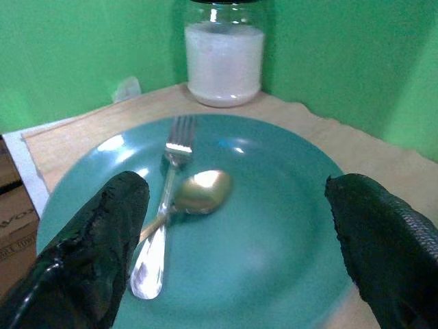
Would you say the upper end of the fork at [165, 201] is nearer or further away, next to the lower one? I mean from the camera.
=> Further away
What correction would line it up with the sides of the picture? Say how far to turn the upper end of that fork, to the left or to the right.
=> Turn it 13° to the left
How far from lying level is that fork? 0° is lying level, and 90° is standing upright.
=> 1°
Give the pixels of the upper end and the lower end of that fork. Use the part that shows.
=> [185, 114] and [142, 298]
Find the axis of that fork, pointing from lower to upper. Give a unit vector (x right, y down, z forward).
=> (0.03, -0.66, 0.75)
